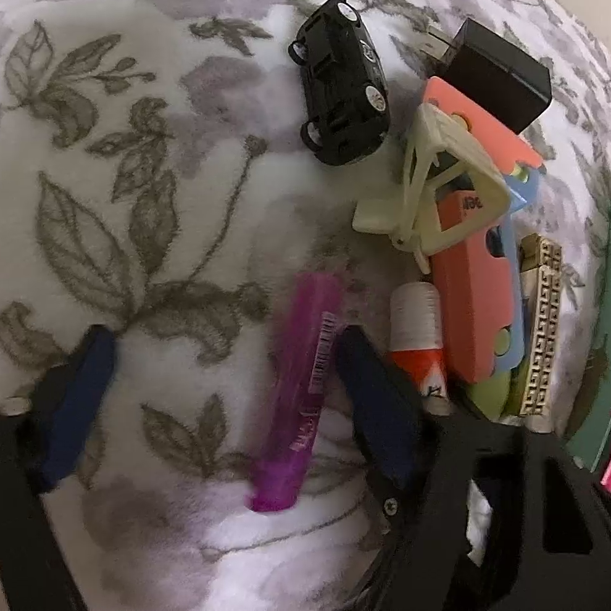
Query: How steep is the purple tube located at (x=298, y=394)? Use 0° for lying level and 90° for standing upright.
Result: 3°
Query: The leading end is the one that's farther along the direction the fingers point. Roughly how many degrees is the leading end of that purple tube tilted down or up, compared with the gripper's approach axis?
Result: 55° up
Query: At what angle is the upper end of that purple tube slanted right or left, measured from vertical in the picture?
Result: 12° right
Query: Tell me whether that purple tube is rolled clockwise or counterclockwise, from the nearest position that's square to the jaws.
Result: Clockwise
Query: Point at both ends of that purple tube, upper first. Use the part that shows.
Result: (x=320, y=272) and (x=269, y=514)
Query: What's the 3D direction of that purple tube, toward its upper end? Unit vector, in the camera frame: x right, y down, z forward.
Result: (0.16, -0.97, 0.18)
